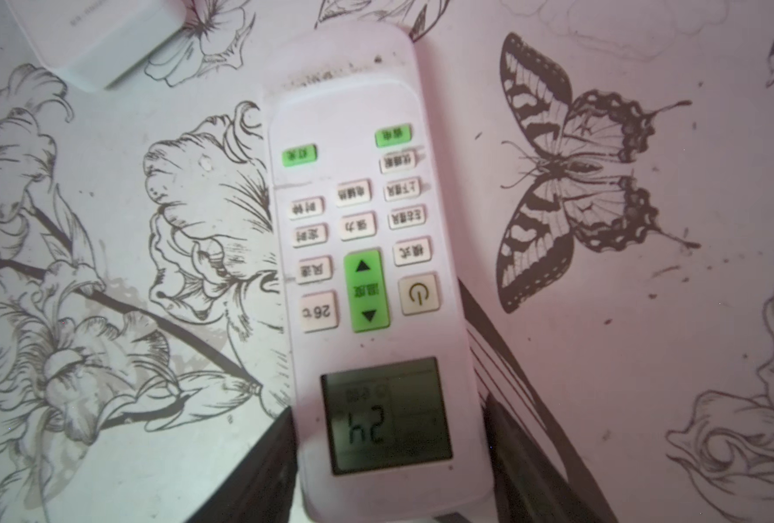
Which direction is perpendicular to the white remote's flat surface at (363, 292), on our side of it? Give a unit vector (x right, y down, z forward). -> x=-0.10, y=-0.10, z=-0.99
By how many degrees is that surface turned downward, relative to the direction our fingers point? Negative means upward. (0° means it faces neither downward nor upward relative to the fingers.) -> -34
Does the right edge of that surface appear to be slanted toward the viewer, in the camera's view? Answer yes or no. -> Yes
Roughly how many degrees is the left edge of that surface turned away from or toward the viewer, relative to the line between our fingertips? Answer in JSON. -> {"direction": "away", "degrees": 6}
